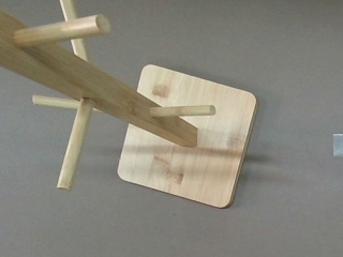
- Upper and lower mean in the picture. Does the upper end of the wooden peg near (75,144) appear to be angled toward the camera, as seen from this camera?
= no
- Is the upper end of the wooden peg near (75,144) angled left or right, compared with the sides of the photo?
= right
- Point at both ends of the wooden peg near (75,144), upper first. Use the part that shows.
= (87,98) and (63,189)
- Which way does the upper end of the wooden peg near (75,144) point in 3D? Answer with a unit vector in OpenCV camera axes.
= [0.21, -0.86, 0.47]
